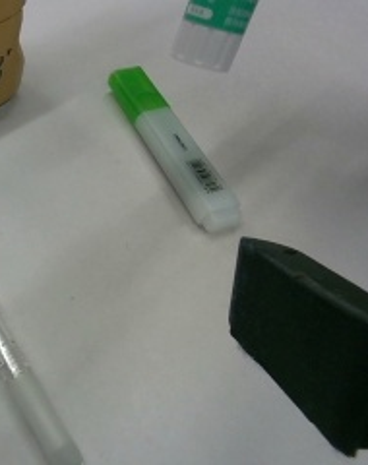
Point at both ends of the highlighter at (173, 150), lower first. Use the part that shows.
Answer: (230, 231) and (117, 69)
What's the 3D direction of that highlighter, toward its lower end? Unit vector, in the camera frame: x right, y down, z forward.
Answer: x=0.49, y=0.81, z=-0.31
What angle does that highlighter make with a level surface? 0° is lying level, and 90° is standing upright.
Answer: 1 deg
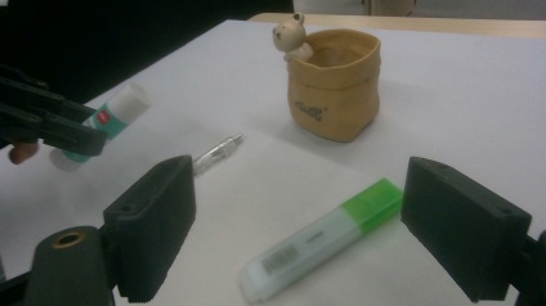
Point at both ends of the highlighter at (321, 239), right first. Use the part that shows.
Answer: (399, 188) and (242, 291)
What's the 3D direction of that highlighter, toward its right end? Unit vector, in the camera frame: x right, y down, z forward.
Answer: x=0.86, y=-0.48, z=0.19
